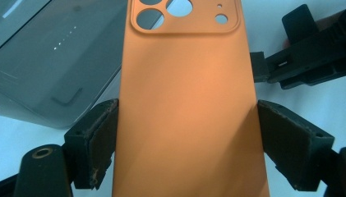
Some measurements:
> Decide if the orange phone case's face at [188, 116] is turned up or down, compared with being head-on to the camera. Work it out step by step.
Normal (right, down, forward): (0.03, -0.24, -0.97)
Result: Up.
